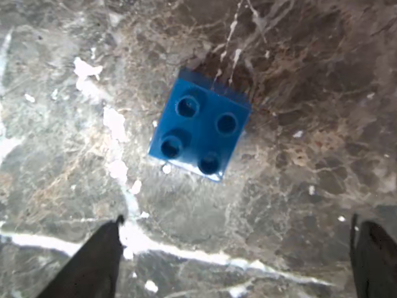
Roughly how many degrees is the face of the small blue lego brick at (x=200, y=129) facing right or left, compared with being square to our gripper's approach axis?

right by 6 degrees

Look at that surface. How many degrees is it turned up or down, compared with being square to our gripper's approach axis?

up by 22 degrees

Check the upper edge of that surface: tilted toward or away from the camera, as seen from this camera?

toward

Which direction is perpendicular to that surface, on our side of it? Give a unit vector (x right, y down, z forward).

(-0.02, 0.35, -0.94)

